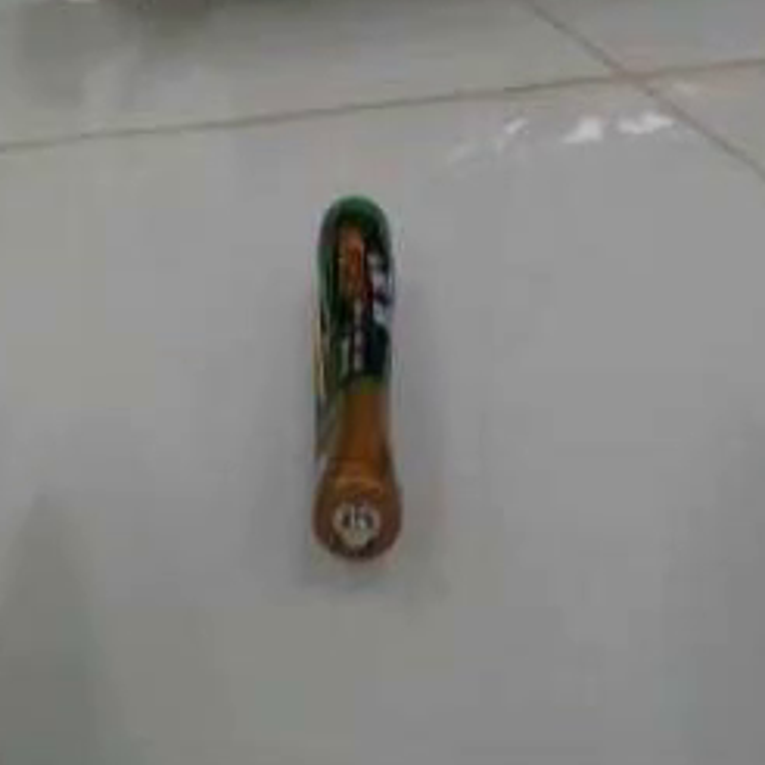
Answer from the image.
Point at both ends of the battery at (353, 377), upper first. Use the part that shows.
(352, 197) and (354, 558)
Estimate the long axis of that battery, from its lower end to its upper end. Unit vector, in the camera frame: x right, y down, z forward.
x=-0.03, y=-0.72, z=0.69
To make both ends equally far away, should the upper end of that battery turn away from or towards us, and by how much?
Turn it towards us by 45 deg
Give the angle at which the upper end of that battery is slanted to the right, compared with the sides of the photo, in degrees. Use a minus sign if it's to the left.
0
